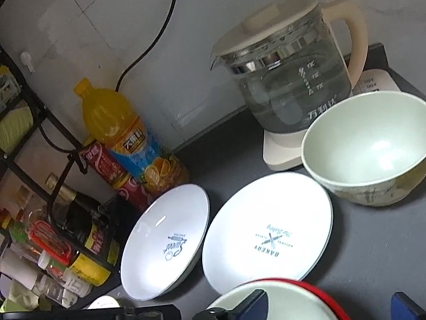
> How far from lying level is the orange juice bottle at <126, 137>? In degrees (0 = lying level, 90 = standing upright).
83 deg
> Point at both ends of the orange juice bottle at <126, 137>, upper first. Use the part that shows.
<80, 81> and <177, 192>
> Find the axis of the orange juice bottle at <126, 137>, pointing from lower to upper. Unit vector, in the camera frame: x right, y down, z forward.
x=-0.60, y=-0.71, z=-0.36
